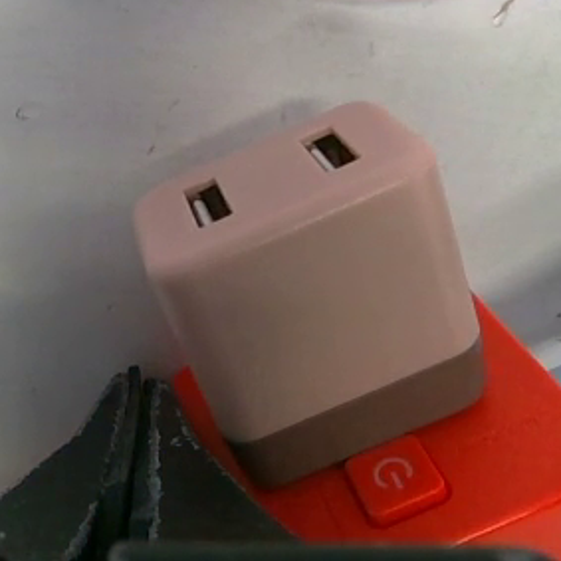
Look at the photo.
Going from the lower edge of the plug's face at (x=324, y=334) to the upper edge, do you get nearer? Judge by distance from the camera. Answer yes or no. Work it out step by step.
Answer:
Normal (right, down, forward): x=0.25, y=0.40, z=-0.88
Result: Yes.
